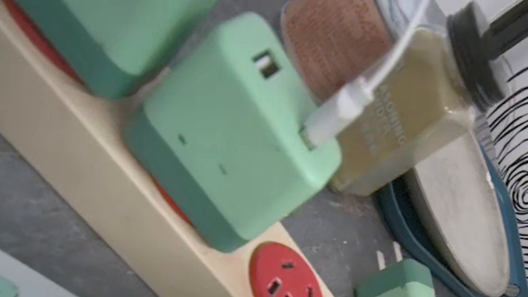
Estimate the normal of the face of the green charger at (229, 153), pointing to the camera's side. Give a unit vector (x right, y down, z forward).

(-0.41, 0.28, -0.87)

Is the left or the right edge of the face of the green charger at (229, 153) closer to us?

The right edge.

